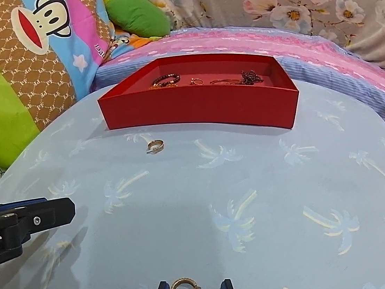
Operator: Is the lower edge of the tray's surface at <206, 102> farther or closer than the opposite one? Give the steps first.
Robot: Normal (right, down, forward): (-0.18, 0.58, -0.79)
Result: Farther.
